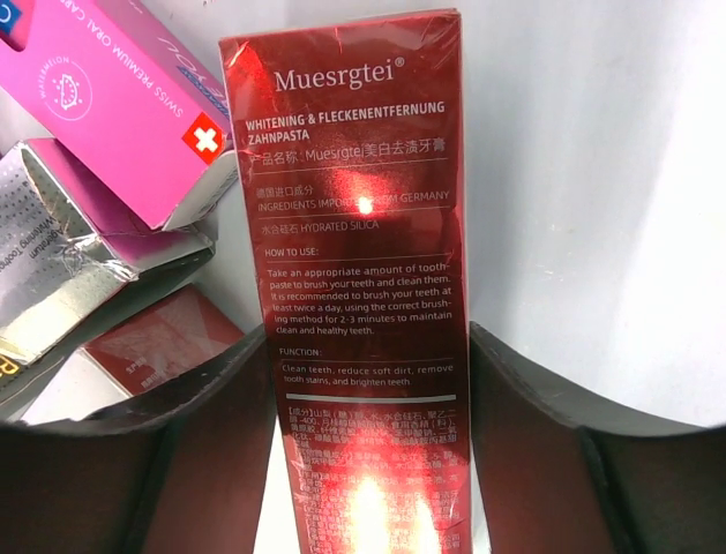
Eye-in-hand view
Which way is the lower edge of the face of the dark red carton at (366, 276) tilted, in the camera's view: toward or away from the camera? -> Away from the camera
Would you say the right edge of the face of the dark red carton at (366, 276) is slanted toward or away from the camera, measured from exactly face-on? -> Toward the camera
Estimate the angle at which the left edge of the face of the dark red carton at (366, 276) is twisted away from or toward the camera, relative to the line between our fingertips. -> Away from the camera by 7 degrees
